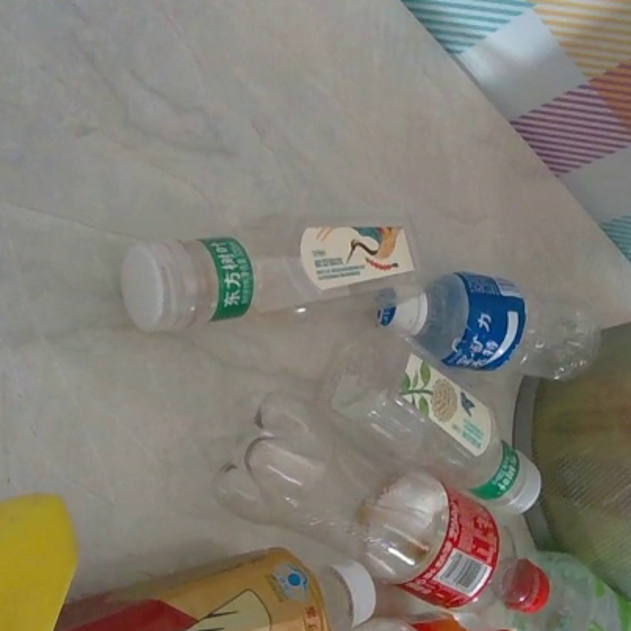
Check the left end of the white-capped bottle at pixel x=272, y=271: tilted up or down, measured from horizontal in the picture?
down

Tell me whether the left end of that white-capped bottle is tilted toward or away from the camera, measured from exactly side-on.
toward the camera

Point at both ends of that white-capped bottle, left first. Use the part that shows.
x=122, y=294 and x=413, y=249

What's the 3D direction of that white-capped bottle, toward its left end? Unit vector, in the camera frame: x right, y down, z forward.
[-0.85, 0.18, -0.50]

